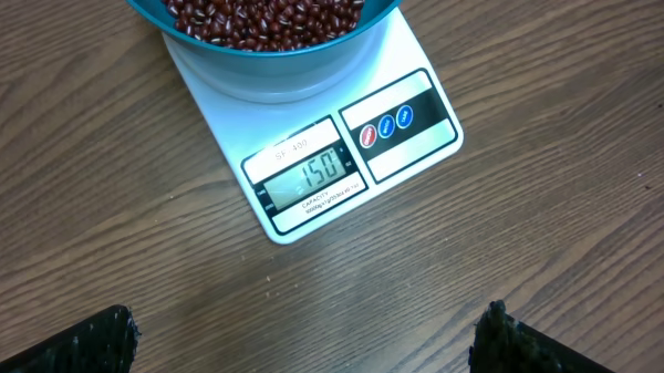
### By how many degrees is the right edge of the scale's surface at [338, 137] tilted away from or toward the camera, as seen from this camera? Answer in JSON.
{"direction": "away", "degrees": 10}

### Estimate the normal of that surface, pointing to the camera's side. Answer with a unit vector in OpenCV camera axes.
x=0.15, y=-0.03, z=-0.99

